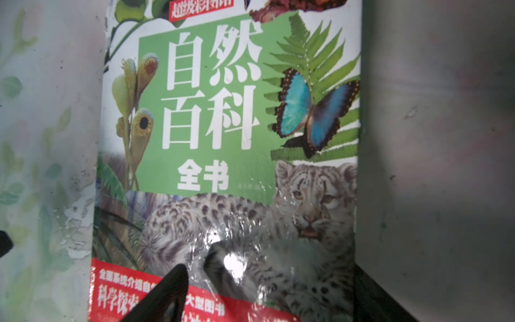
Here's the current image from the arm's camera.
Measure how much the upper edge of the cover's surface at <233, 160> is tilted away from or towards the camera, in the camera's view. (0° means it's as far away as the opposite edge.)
6 deg away from the camera
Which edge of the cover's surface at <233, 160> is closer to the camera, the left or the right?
the right edge
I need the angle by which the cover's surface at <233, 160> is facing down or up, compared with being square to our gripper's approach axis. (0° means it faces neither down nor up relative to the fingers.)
31 deg up
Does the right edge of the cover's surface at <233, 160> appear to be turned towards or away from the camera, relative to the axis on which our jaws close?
towards the camera
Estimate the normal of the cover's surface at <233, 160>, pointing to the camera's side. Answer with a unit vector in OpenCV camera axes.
[-0.31, -0.10, -0.95]
